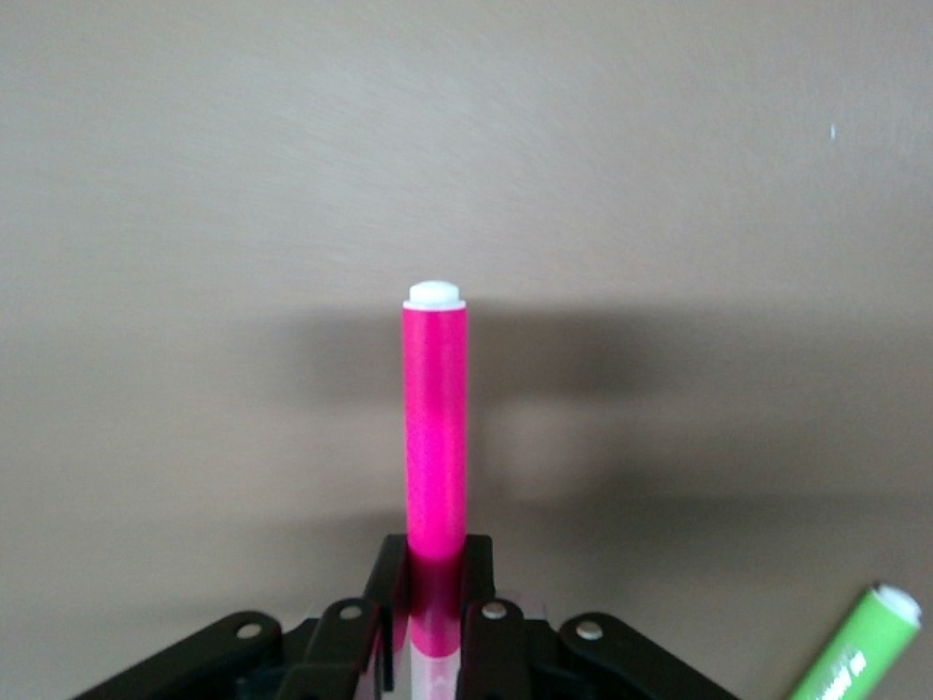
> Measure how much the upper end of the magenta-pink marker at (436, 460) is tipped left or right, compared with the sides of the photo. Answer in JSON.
{"direction": "none", "degrees": 0}
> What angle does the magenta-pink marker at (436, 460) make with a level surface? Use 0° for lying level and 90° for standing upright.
2 degrees.
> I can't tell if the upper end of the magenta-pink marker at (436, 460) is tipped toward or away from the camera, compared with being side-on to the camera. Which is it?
Toward.
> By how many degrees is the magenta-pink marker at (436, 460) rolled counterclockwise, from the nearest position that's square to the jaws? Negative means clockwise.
-2
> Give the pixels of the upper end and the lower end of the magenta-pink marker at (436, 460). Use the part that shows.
(436, 282) and (435, 658)
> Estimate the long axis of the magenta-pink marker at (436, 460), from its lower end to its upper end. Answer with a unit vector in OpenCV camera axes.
[0.02, -0.98, -0.22]
